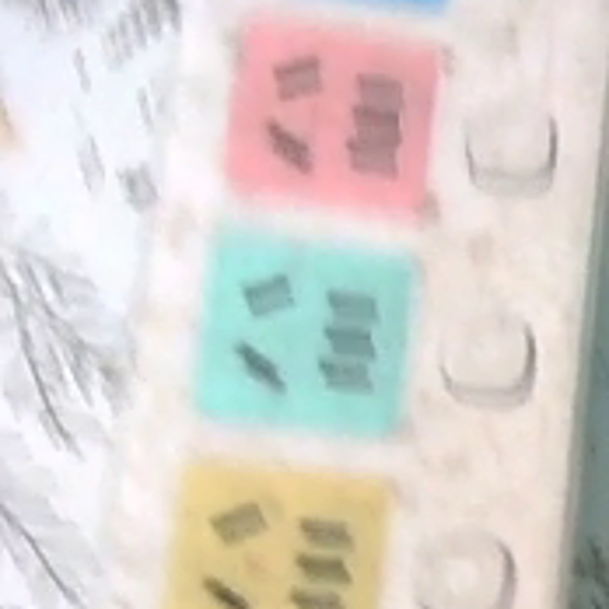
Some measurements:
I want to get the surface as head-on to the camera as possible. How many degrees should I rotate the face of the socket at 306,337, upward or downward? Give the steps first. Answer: Normal (right, down, forward): [-0.15, -0.29, -0.94]
Result: turn it 16° downward
